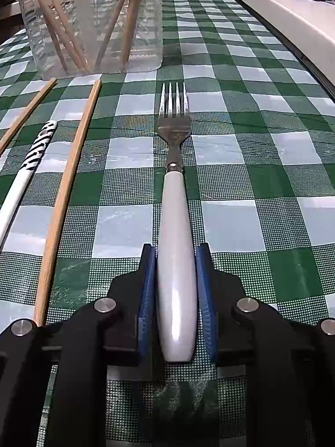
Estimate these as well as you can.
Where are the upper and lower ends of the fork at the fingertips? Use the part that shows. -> 173,82 and 177,362
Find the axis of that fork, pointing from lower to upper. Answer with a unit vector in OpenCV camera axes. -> (0.01, -0.80, 0.60)
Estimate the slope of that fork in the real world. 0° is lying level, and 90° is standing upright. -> 4 deg.
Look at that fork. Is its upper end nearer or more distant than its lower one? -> More distant.
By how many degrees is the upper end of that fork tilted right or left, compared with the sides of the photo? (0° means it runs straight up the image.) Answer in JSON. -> {"direction": "left", "degrees": 1}
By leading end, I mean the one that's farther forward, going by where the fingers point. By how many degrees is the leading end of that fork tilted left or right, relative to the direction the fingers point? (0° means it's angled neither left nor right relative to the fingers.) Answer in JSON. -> {"direction": "left", "degrees": 1}
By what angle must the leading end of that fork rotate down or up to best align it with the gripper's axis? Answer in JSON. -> {"turn": "down", "degrees": 31}
